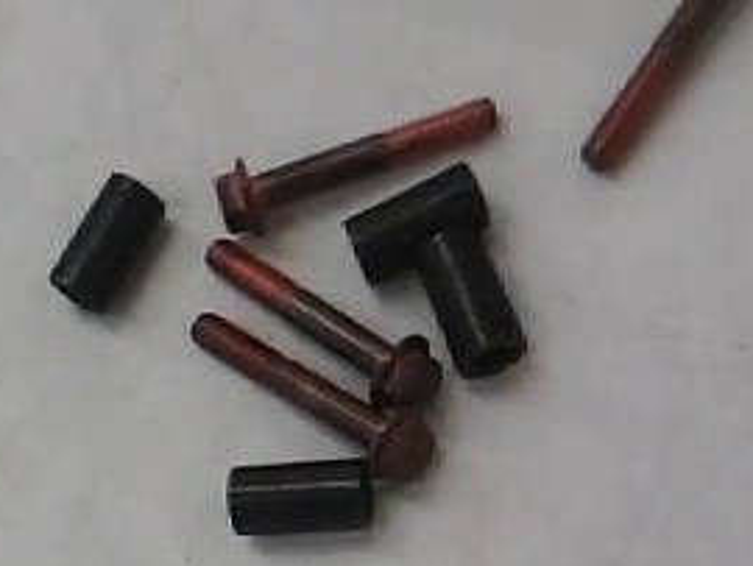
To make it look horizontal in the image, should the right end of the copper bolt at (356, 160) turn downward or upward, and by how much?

Turn it 19° down

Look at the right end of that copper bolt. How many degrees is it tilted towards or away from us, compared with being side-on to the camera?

1° away

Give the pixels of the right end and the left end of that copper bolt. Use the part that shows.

(496, 110) and (221, 207)

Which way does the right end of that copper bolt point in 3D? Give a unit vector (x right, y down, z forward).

x=0.95, y=-0.30, z=0.02

